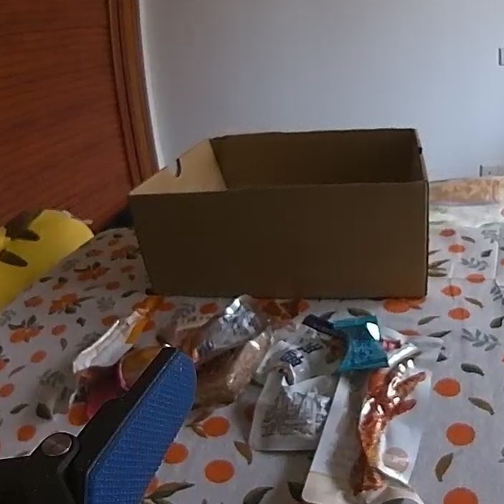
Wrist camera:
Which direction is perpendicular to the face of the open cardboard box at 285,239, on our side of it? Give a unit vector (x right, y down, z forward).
x=-0.27, y=0.51, z=-0.82

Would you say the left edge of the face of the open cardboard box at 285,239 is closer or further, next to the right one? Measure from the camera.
further

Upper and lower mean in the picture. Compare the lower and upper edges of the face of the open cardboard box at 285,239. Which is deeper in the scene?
the lower edge

